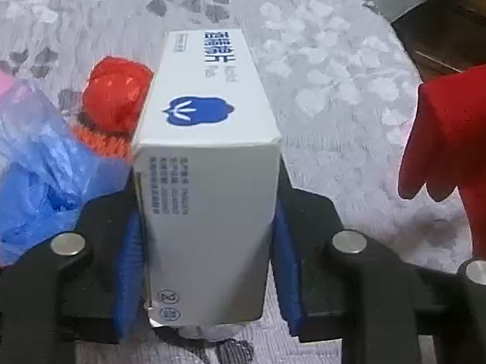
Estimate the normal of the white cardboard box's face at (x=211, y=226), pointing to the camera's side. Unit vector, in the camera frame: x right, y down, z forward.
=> [0.09, 0.52, -0.85]
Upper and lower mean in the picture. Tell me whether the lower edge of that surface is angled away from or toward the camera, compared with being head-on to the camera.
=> away
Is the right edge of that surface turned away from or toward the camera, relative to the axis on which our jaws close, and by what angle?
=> 0°
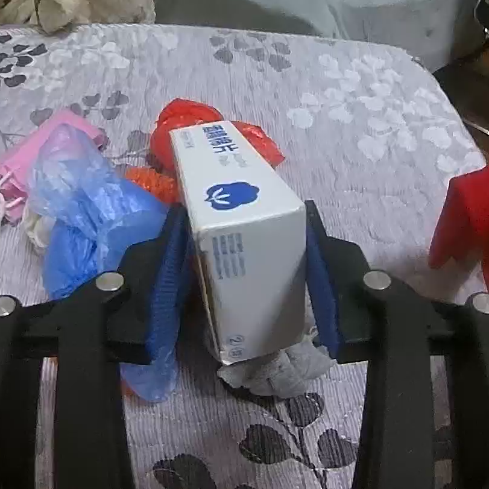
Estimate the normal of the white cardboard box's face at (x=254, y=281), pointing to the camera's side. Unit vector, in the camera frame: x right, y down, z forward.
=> [0.25, 0.50, -0.83]
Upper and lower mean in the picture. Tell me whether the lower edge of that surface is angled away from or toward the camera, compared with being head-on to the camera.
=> away
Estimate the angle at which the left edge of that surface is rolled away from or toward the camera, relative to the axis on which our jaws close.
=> 13° toward
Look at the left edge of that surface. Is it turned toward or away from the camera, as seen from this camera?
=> toward
